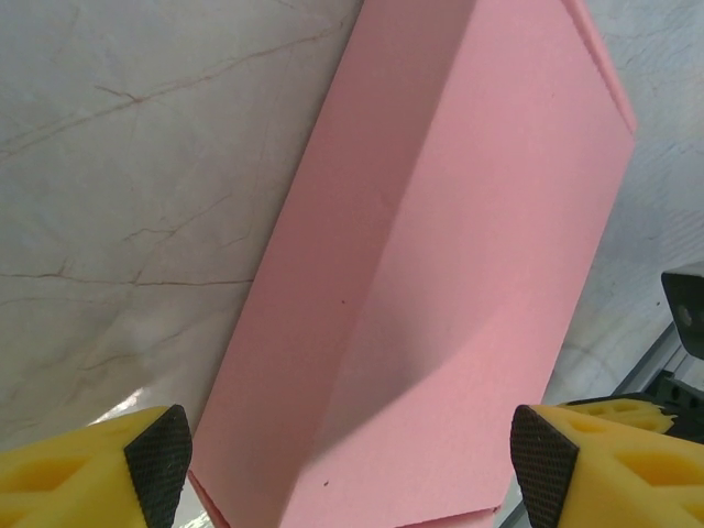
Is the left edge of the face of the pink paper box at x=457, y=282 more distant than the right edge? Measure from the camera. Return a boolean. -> False
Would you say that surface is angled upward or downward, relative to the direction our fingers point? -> Up
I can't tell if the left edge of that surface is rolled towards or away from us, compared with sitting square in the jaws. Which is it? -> Towards
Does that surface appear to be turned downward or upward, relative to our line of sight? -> Down
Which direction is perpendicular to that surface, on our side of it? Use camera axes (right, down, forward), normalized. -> (0.64, 0.21, -0.74)
